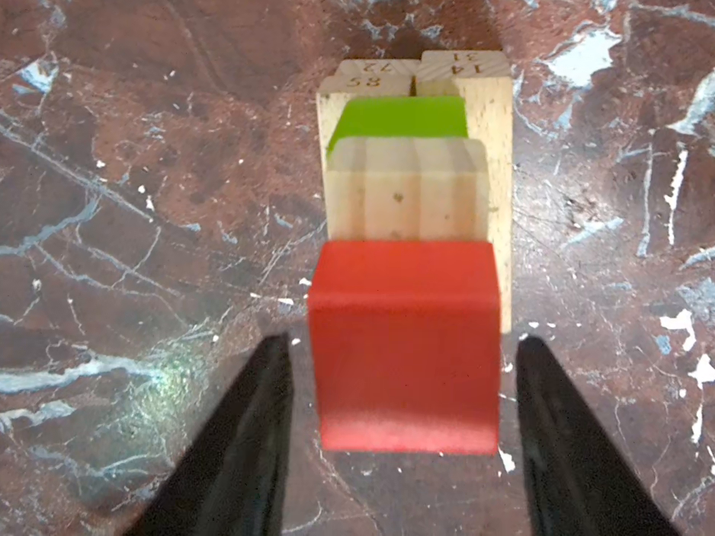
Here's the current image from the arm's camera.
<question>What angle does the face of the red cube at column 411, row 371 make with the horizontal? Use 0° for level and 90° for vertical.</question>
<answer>4°.</answer>
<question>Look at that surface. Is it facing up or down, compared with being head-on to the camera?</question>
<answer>Down.</answer>
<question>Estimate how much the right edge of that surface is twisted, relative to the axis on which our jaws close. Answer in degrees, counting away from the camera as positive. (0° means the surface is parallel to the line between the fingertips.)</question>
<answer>-4</answer>
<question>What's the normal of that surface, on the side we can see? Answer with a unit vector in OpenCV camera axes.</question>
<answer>[-0.15, 0.55, -0.82]</answer>
